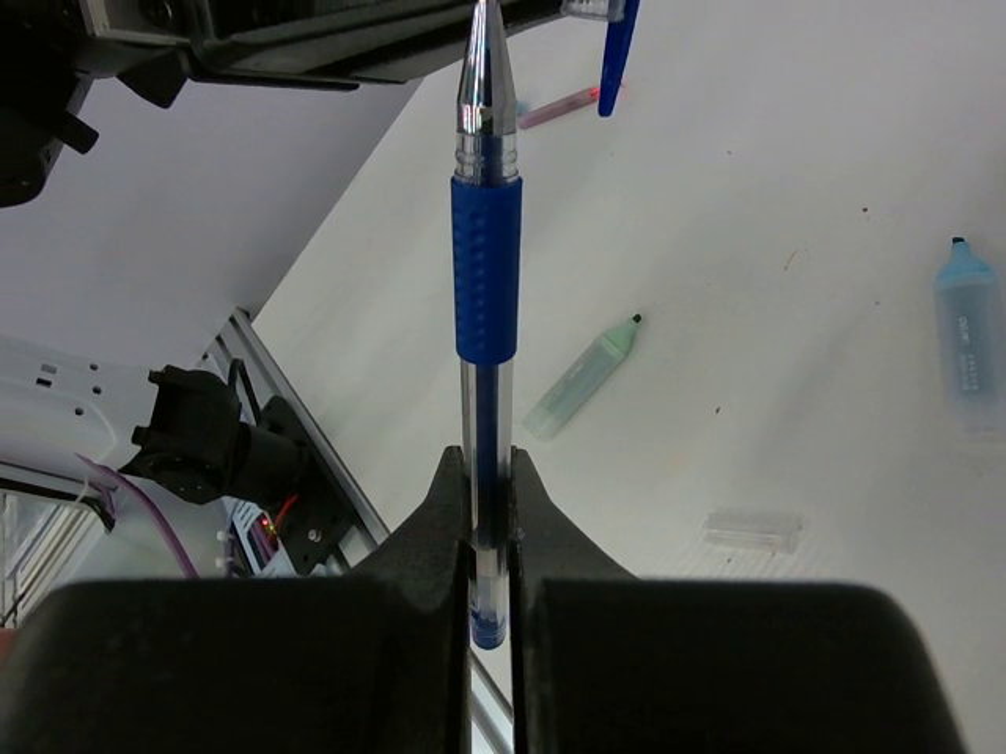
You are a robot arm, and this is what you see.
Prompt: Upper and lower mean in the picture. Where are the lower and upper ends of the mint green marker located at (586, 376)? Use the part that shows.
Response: (533, 435) and (641, 315)

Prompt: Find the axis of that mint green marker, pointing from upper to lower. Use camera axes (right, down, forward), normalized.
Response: (-0.65, 0.74, 0.17)

